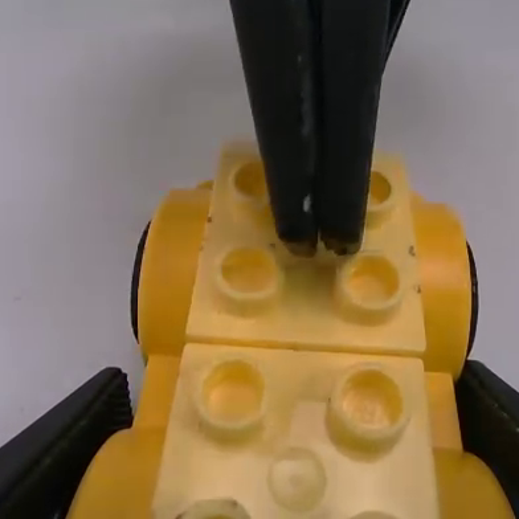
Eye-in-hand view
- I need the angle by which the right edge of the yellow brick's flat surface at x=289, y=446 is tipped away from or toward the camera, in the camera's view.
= 2 degrees away from the camera.
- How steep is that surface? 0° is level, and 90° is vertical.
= 1 degree.
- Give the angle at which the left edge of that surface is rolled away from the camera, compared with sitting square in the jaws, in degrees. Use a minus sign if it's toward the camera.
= -2
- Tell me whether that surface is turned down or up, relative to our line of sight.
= Up.
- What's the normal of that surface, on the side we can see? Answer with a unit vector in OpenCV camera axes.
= [-0.01, -0.55, -0.84]
